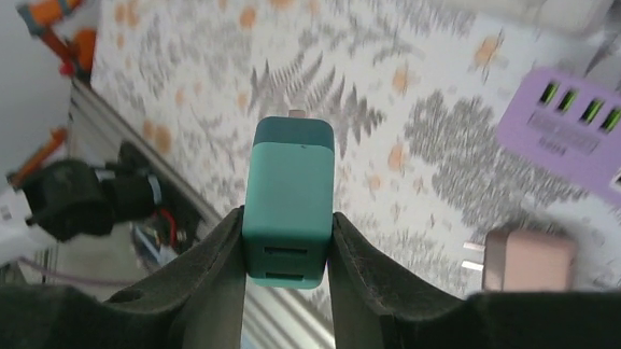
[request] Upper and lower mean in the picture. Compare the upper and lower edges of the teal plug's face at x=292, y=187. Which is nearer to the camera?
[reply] Lower.
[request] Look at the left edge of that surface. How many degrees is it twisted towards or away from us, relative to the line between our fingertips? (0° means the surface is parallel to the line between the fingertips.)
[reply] 4° towards.
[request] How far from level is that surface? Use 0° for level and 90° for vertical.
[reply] 56°.
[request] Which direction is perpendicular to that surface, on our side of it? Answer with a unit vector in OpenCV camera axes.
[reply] (0.11, -0.43, -0.89)
